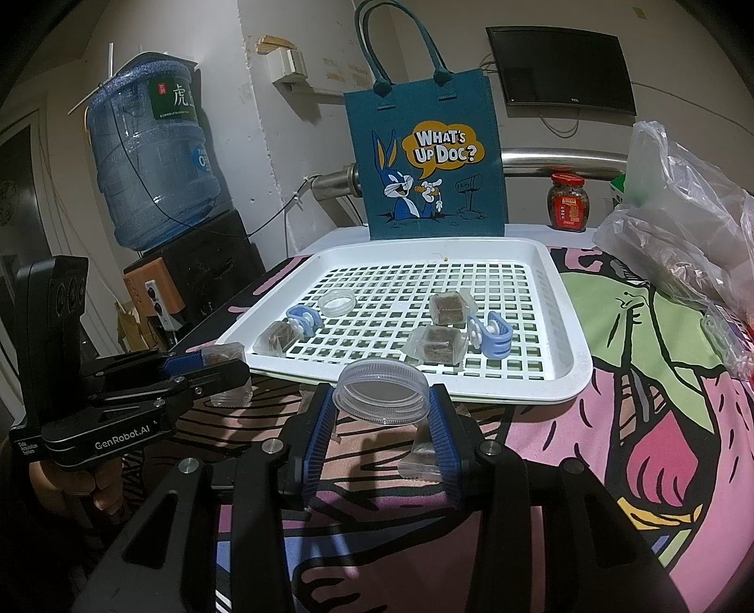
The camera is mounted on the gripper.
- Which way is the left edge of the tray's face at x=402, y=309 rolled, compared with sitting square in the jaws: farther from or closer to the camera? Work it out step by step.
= Normal (right, down, forward): (-0.19, -0.85, -0.50)
Line between the fingertips: (1.00, 0.00, 0.00)
Result: farther
